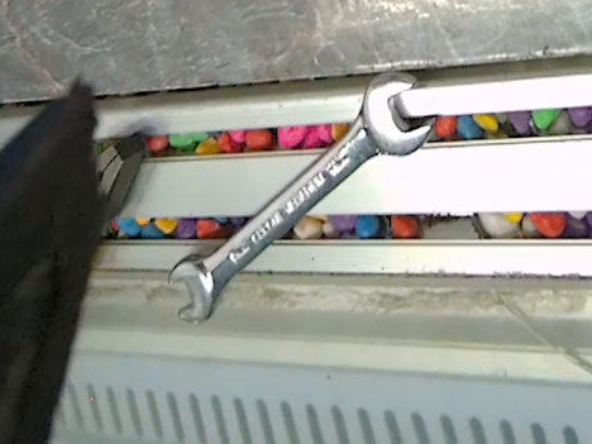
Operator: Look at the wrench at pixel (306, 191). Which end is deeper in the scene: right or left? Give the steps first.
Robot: Ends: right (419, 91); left (177, 306)
Axis, left to right (right, down, forward): x=0.59, y=-0.40, z=-0.70
Result: left
